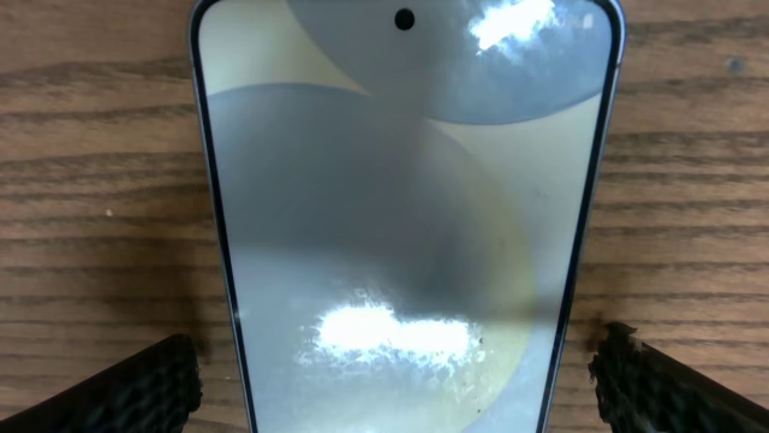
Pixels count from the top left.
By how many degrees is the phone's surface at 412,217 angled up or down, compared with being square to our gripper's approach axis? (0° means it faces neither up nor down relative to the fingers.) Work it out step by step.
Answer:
Normal (right, down, forward): (-0.04, 0.34, -0.94)
Fingers: (0.01, -0.44, 0.90)
Result: 6 deg up
